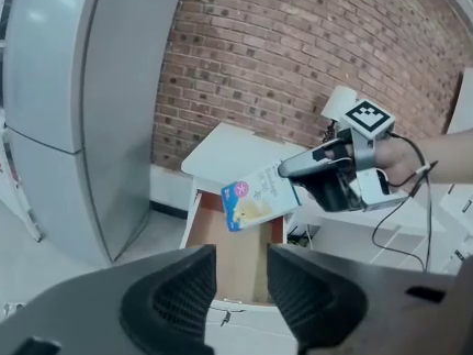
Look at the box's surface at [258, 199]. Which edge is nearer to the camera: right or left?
the right edge
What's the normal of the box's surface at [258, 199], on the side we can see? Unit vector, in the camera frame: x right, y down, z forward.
x=-0.52, y=-0.19, z=-0.83
